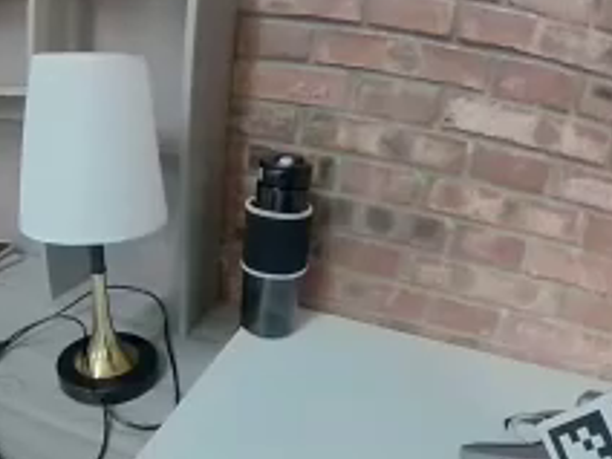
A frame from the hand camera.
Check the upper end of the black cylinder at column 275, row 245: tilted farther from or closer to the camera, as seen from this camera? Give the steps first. Ends: upper column 288, row 153; lower column 263, row 336
Axis, lower to upper (right, down, forward): [0.15, -0.95, -0.27]
Result: closer to the camera
